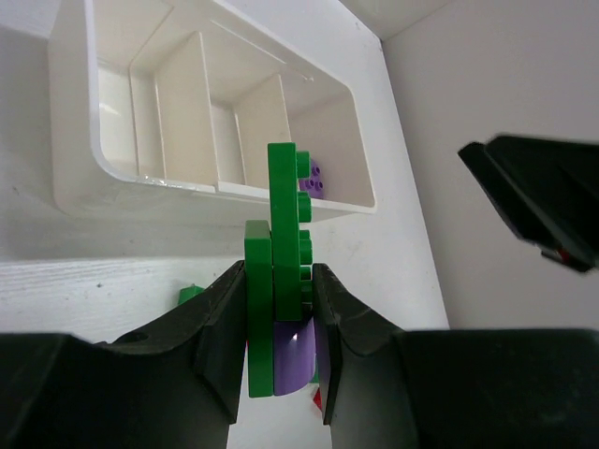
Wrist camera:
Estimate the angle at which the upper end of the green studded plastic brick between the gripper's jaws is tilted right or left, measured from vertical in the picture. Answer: 1° left
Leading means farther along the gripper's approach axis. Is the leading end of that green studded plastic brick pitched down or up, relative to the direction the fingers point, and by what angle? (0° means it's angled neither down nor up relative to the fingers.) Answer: 44° up
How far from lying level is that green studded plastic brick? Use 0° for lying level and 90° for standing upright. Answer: 16°
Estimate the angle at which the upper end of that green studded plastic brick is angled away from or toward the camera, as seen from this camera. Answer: 6° toward
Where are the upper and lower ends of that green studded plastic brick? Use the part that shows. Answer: 286,143 and 290,320
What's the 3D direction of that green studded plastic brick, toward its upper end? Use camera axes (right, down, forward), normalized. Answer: x=-0.02, y=-1.00, z=-0.08
